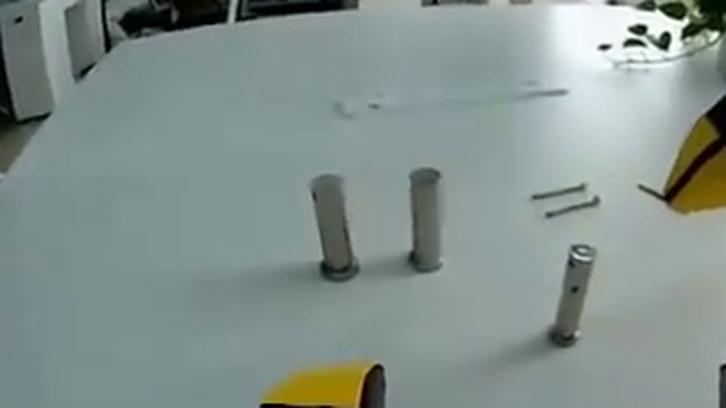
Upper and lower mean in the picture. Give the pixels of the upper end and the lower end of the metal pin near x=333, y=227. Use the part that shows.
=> x=326, y=174 and x=341, y=280
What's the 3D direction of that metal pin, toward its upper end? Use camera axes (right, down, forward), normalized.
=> (-0.08, -0.86, -0.51)
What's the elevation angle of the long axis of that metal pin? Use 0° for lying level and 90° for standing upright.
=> 87 degrees
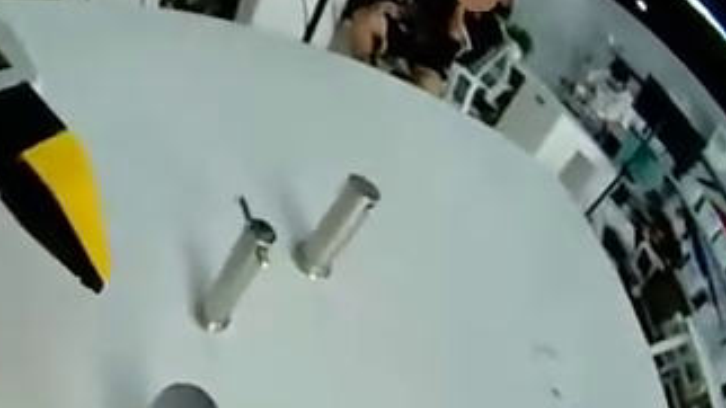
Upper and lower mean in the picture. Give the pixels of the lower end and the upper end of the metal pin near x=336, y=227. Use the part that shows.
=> x=303, y=272 and x=368, y=180
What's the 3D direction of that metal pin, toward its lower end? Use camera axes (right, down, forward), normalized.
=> (-0.54, 0.71, 0.45)
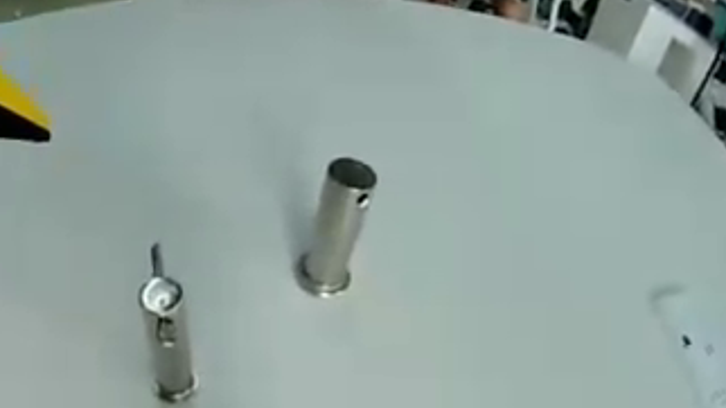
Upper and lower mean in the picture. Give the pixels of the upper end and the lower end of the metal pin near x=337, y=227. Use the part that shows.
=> x=354, y=160 and x=318, y=295
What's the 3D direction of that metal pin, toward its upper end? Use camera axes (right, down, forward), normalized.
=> (0.23, -0.75, -0.62)
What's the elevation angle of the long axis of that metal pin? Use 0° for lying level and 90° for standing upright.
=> 87 degrees
